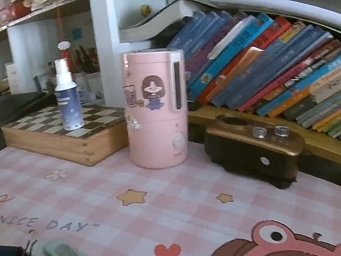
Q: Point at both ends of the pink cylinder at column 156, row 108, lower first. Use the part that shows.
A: column 163, row 168 and column 148, row 49
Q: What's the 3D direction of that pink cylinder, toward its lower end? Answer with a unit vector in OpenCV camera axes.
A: (0.09, 0.94, 0.32)
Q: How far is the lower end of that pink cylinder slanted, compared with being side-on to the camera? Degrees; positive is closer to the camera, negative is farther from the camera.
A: -15
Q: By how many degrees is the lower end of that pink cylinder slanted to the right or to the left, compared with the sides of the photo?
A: 7 deg right
